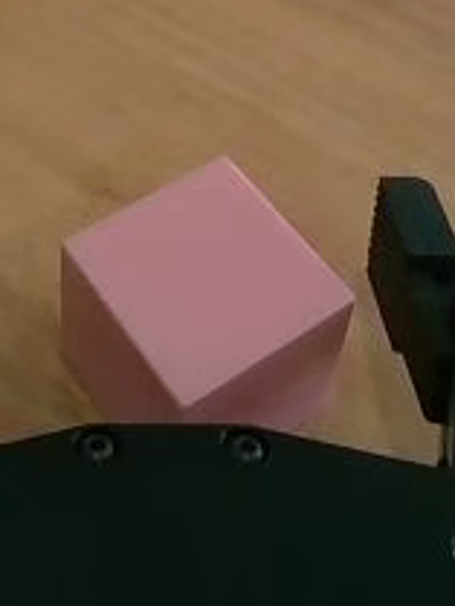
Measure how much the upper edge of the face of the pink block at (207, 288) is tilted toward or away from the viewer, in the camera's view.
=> Away by 32 deg.
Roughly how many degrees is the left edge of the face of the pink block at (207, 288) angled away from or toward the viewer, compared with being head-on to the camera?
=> Toward by 5 deg.
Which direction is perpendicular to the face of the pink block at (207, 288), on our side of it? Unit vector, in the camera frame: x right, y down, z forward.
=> (0.09, -0.52, -0.85)
